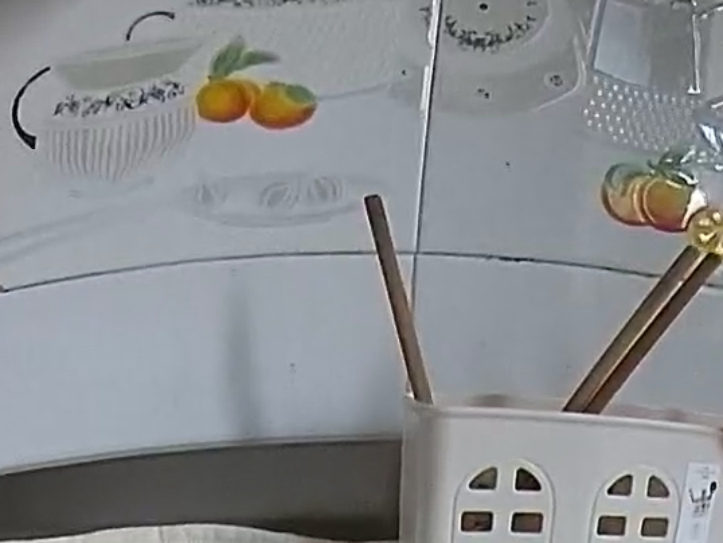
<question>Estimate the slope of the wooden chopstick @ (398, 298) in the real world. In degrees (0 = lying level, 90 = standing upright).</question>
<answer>72 degrees</answer>
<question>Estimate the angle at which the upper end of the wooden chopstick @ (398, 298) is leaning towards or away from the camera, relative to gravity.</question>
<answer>Away by 8 degrees</answer>
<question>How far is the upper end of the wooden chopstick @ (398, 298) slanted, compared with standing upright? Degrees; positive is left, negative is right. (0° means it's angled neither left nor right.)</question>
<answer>16</answer>
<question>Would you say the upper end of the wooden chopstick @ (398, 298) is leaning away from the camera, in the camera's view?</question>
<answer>Yes</answer>
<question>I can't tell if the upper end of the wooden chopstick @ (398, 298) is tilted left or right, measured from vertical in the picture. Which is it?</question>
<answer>Left</answer>
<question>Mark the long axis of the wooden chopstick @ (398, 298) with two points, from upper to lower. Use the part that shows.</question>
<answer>(371, 194) and (425, 404)</answer>
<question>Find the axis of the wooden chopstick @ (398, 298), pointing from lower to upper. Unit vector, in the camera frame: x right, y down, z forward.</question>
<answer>(-0.25, -0.95, 0.20)</answer>
